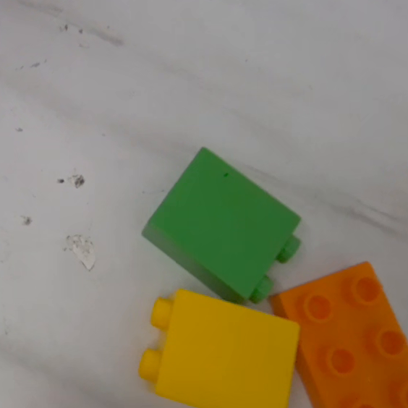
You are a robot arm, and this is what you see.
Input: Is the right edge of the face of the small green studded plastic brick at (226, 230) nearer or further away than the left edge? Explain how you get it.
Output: Normal (right, down, forward): [0.25, -0.30, -0.92]
Result: Further away
